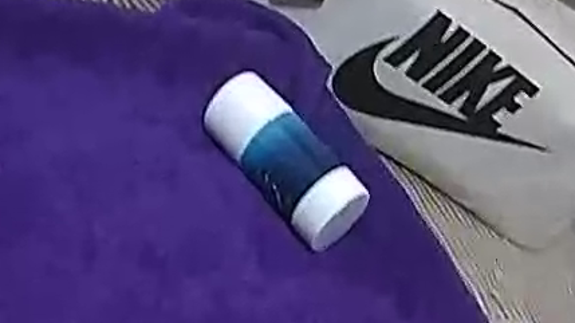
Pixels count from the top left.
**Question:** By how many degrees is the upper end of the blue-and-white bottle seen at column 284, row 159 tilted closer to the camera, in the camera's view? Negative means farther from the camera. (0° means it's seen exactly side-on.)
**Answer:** -20

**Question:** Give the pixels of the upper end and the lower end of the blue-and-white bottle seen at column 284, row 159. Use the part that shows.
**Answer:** column 217, row 89 and column 347, row 232

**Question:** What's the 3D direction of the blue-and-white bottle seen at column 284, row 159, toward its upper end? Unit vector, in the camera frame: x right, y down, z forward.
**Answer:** x=-0.66, y=-0.68, z=0.33

